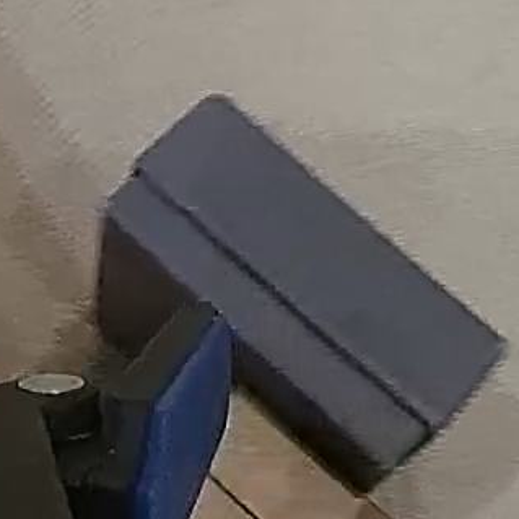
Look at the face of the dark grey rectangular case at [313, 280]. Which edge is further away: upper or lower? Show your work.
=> Normal (right, down, forward): (0.08, -0.36, -0.93)
Result: Upper.
